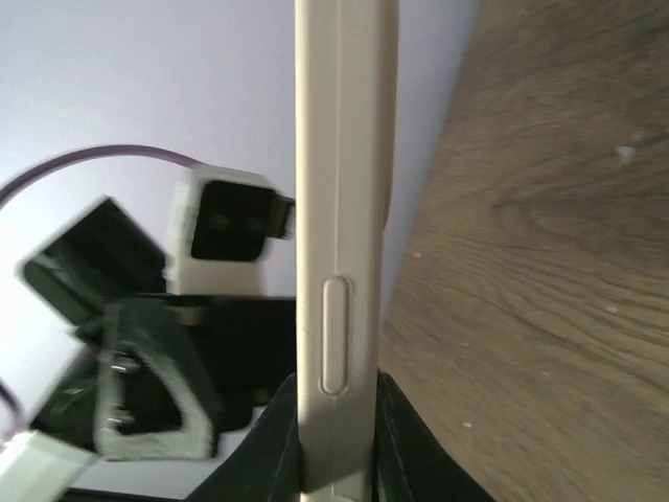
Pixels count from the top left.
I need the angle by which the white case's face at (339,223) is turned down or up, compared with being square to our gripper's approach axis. 14° up.
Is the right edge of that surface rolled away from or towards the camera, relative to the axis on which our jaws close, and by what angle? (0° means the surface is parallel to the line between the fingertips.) 1° away.
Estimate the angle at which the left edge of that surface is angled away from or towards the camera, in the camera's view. 1° towards.
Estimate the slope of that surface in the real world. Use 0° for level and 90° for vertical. 80°.
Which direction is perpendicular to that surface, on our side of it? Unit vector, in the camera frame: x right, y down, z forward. x=0.01, y=0.19, z=-0.98
